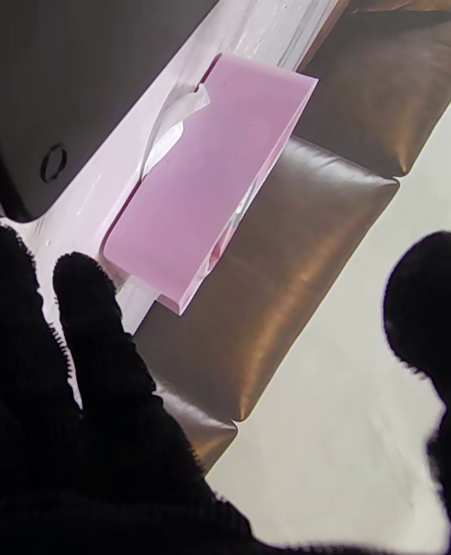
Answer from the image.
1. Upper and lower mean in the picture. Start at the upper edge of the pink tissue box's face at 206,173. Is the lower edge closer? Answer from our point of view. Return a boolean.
True
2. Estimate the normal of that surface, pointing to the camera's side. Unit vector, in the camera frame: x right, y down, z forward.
[0.04, -0.19, -0.98]
